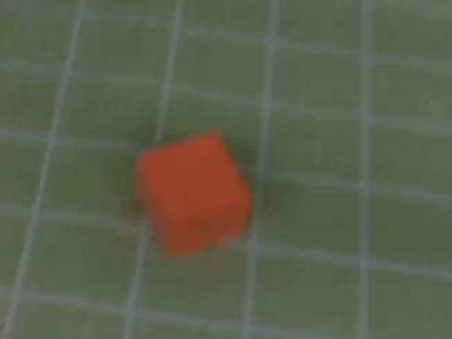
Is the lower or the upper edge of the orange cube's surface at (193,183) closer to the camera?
Lower
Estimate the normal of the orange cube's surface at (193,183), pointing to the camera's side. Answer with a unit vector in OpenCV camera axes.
x=0.07, y=-0.49, z=-0.87
